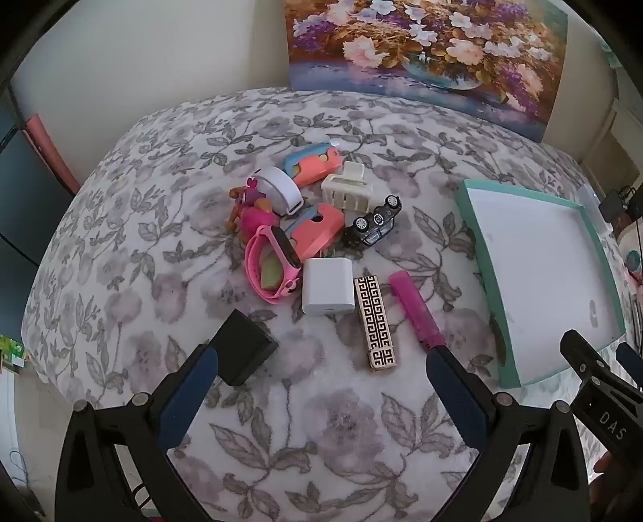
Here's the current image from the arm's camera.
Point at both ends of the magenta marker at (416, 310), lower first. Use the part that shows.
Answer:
(437, 350) and (395, 272)
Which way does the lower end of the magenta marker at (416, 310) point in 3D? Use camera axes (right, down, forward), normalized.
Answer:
[0.37, 0.79, -0.49]
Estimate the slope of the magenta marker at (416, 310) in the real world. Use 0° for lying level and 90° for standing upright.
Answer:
2 deg
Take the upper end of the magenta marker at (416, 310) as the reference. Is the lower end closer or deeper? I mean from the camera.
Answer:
closer
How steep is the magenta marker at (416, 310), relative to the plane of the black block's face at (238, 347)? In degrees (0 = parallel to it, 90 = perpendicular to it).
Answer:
3 deg
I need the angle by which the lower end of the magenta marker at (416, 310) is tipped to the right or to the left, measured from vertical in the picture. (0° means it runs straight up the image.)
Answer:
28 deg to the right
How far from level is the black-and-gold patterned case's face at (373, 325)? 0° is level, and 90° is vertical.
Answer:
1 deg
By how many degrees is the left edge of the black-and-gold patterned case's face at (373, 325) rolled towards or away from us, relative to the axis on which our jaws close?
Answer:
4 deg away from us
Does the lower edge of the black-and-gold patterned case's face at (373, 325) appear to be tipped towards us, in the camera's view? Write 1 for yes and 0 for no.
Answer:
1
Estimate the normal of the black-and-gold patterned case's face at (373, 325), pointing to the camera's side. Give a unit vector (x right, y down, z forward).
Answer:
[-0.05, -0.49, -0.87]
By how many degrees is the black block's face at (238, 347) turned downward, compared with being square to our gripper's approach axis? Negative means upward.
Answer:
-37
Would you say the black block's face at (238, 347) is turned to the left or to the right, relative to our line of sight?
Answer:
to the left
